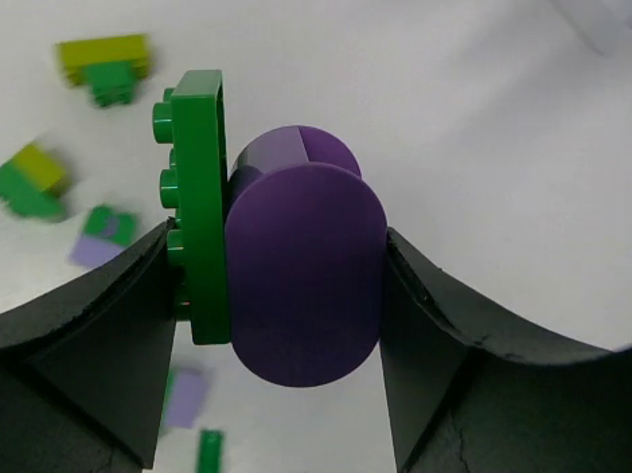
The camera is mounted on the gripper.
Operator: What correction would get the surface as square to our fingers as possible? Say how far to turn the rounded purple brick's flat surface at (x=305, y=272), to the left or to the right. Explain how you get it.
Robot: Normal (right, down, forward): x=0.12, y=0.42, z=-0.90
Fingers: x=0.00, y=-0.84, z=0.54
Result: turn it left by 7°
